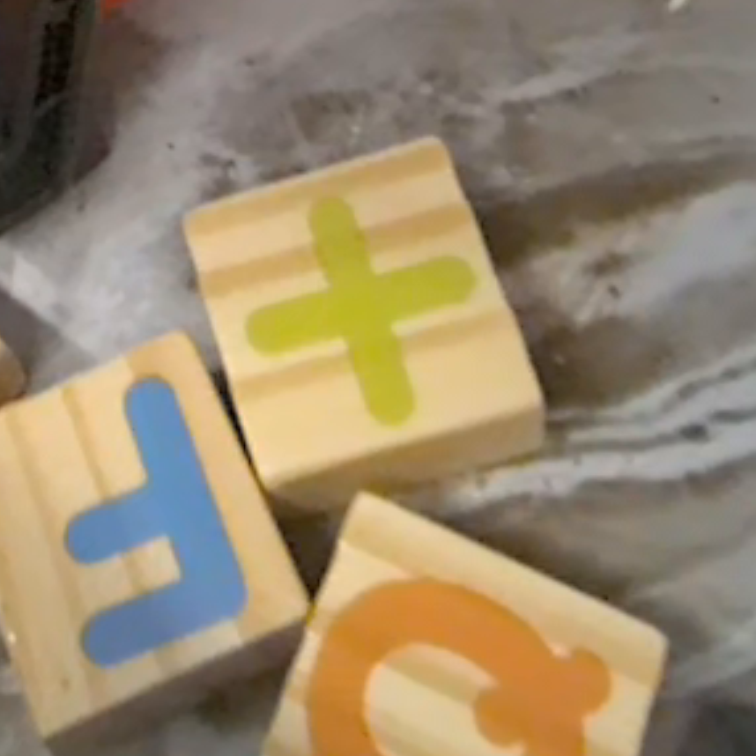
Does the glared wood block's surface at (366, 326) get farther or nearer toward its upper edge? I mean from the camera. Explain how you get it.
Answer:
Normal (right, down, forward): x=-0.03, y=-0.34, z=-0.94
Result: Farther
